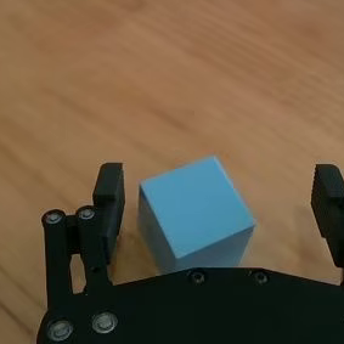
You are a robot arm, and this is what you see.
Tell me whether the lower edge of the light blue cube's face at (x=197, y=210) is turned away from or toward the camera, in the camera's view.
Toward the camera.
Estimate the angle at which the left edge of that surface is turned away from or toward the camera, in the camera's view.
Toward the camera by 7 degrees.
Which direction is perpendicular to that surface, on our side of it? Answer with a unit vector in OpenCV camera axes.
x=0.06, y=-0.55, z=-0.83
